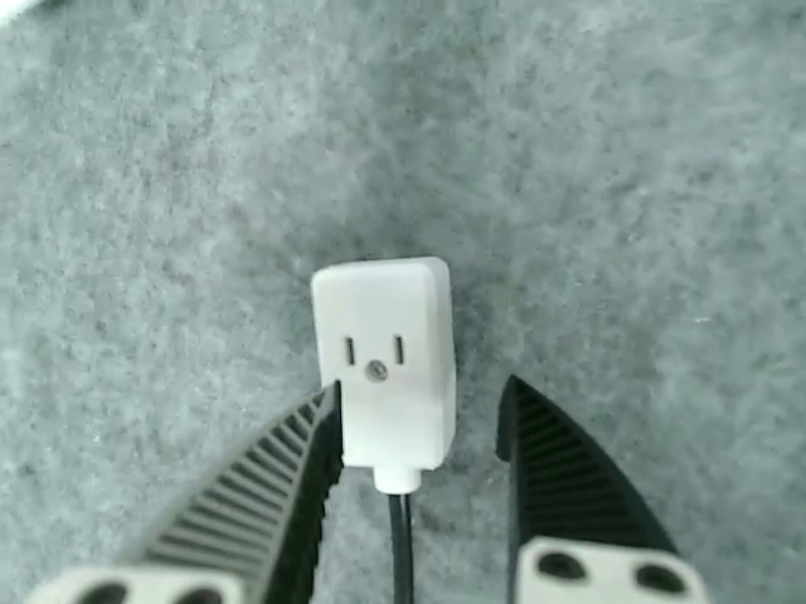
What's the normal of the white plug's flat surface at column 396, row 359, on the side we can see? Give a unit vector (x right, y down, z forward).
x=-0.25, y=0.10, z=-0.96
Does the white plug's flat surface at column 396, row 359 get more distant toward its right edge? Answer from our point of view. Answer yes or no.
no
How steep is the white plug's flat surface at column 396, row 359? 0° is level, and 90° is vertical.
5 deg
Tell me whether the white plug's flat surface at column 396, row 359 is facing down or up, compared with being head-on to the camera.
down
